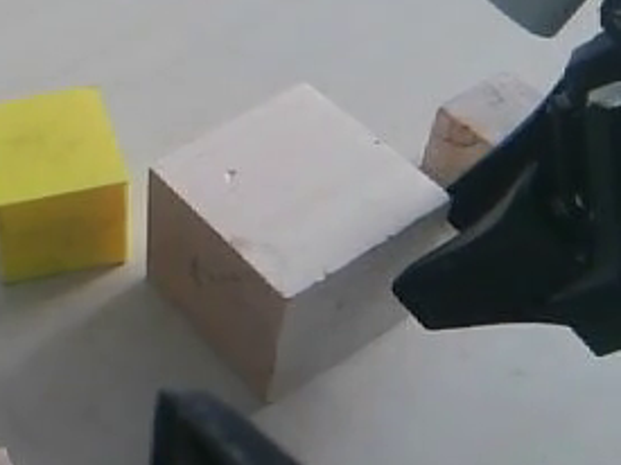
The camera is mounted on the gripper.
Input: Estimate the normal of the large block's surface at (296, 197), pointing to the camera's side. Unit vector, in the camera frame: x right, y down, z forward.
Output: x=0.13, y=-0.61, z=-0.78
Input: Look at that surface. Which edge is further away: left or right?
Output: right
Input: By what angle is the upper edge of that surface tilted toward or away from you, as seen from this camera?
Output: away by 39 deg
